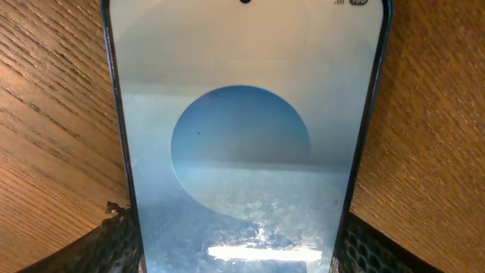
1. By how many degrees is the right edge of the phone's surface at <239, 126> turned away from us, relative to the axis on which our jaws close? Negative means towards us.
1
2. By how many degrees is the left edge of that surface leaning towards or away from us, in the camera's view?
0 deg
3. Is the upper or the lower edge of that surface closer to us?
the upper edge
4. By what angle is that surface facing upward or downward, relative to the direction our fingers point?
2 deg upward
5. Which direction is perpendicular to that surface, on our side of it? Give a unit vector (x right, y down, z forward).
[0.01, 0.40, -0.91]
